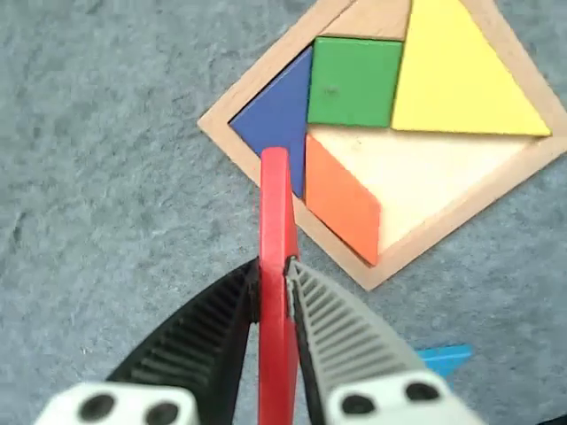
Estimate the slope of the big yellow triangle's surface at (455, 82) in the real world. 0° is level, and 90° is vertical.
1°
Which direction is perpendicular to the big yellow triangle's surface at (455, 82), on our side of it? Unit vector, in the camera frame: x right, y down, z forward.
x=-0.02, y=0.39, z=-0.92
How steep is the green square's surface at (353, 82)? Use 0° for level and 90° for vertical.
1°
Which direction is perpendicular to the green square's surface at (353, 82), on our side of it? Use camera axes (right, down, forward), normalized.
x=-0.05, y=0.40, z=-0.91
